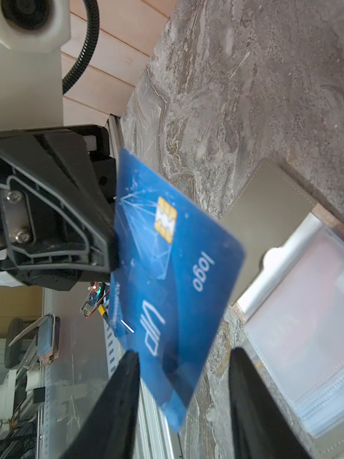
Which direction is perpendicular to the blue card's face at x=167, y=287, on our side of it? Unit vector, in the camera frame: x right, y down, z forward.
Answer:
(-0.75, 0.23, -0.62)
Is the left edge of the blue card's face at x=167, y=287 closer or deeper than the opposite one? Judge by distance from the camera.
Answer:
deeper
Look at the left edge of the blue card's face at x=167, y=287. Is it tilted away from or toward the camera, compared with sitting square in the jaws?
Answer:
away
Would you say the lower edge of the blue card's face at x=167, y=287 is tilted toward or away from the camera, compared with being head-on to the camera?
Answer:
away
